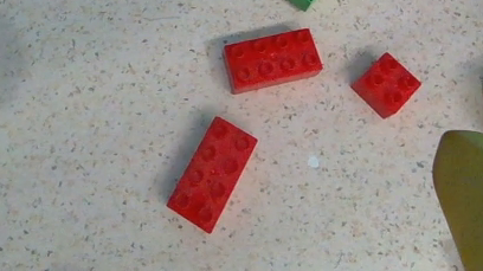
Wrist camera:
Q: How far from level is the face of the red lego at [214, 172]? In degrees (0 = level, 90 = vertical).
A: 0°
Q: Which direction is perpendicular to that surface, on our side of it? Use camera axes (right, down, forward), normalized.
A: (0.12, -0.13, -0.98)
